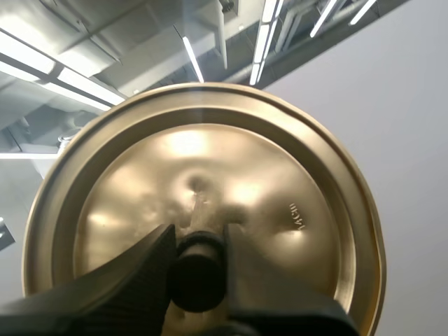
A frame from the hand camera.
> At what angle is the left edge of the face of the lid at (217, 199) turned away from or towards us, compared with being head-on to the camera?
5 degrees away from us.
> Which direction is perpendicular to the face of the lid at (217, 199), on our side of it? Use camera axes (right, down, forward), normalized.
[-0.06, -0.07, -1.00]
